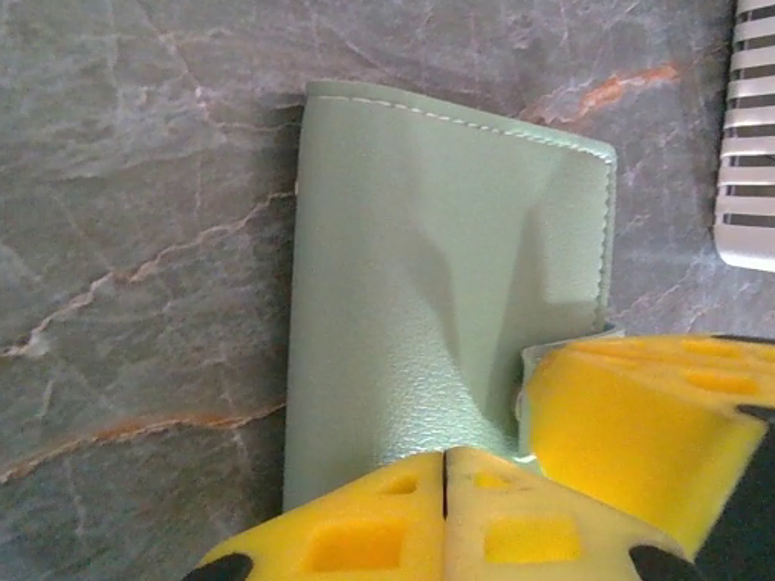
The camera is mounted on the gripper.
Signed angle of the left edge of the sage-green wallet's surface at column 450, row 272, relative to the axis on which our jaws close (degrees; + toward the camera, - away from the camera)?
40
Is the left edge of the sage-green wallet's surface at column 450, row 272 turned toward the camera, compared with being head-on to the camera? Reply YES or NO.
YES
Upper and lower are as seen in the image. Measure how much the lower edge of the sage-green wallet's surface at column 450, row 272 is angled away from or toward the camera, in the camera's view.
Away by 8 deg
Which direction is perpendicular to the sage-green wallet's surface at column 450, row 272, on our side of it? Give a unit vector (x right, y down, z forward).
[0.55, 0.13, -0.83]
